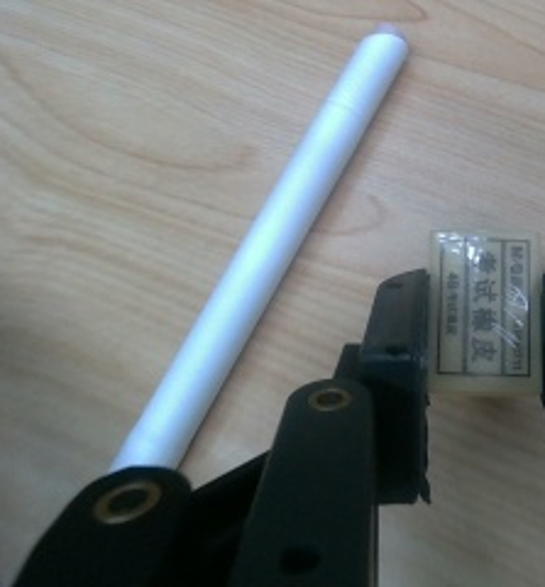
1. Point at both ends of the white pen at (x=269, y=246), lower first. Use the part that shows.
(x=137, y=480) and (x=395, y=28)
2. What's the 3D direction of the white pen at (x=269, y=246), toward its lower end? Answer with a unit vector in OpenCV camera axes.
(-0.47, 0.88, -0.09)
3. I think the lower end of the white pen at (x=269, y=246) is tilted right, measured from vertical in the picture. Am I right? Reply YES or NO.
NO
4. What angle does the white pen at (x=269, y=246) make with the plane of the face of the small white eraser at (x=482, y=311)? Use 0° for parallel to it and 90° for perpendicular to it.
1 degree
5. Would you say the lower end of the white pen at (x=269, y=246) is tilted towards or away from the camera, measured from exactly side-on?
Towards
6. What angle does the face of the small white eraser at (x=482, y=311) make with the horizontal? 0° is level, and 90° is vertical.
4 degrees
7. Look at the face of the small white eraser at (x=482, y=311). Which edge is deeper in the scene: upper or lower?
Upper
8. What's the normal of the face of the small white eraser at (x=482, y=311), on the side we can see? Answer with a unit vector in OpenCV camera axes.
(-0.28, -0.22, -0.93)
